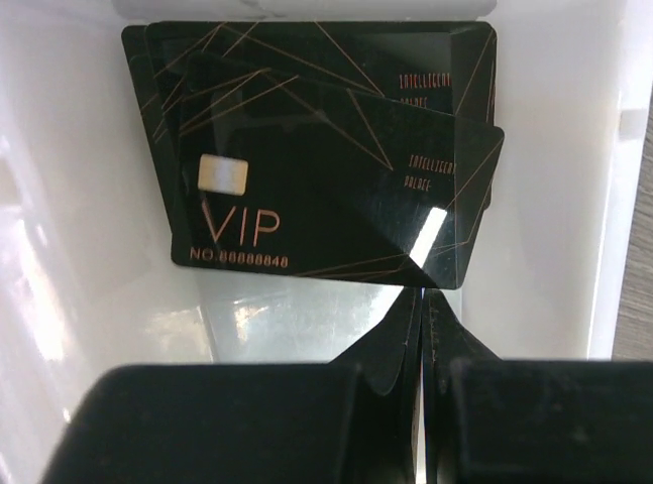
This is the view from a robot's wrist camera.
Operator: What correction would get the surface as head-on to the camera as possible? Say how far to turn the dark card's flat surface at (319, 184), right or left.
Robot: turn it 4° left
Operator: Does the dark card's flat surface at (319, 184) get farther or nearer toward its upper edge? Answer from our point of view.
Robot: nearer
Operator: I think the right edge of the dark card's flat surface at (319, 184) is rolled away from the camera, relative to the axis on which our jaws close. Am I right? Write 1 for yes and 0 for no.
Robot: 1
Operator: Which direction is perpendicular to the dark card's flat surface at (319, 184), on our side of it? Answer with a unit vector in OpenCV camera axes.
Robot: x=0.09, y=0.33, z=-0.94
